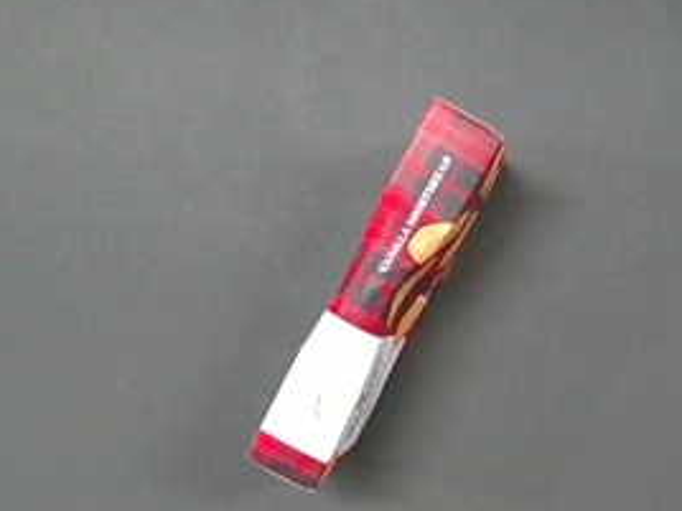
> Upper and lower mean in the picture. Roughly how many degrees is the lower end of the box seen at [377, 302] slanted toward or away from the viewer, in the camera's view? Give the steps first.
Ends: lower [286, 478]; upper [473, 117]
Axis, upper to lower (right, down, forward): (-0.46, 0.89, 0.06)
Result: Away by 5°.
